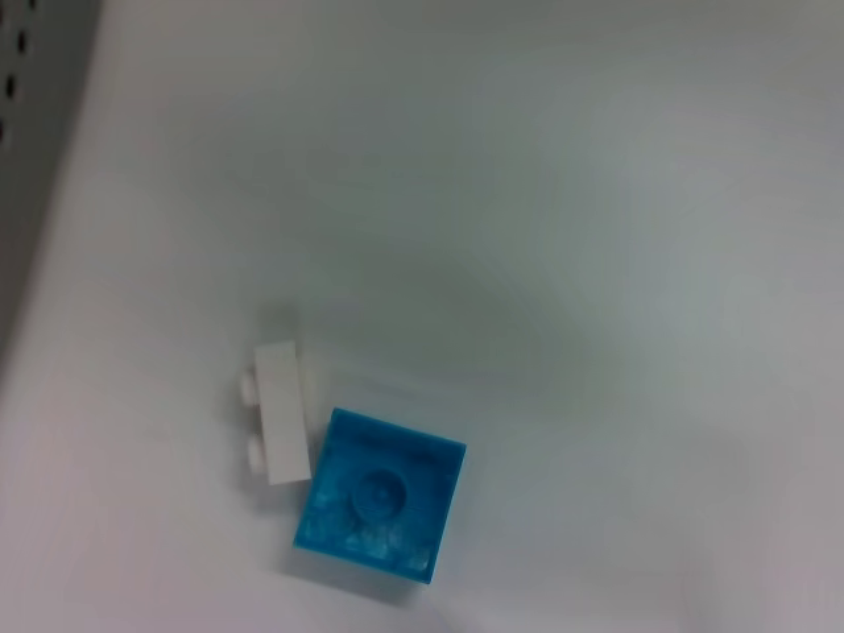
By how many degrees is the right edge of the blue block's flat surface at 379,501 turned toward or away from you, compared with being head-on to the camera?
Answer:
3° toward
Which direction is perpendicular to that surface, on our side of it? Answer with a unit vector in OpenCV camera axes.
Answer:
(0.00, -0.18, -0.98)
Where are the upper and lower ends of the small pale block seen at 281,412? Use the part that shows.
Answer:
274,343 and 289,482
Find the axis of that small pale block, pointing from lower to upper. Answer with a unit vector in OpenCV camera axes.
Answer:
(-0.13, -0.98, 0.15)
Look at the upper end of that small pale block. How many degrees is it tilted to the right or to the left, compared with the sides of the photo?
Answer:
6° left
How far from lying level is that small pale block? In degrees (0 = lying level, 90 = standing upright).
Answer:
2°
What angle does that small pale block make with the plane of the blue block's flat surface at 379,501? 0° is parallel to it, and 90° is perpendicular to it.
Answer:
2°
